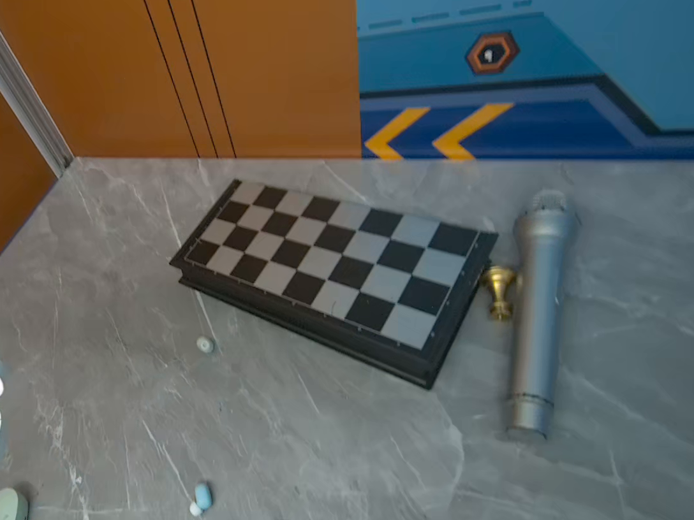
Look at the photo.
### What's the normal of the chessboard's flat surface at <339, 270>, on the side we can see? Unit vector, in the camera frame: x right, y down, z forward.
(-0.07, -0.65, -0.76)

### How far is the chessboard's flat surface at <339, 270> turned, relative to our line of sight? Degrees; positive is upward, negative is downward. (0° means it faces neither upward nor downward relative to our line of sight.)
40

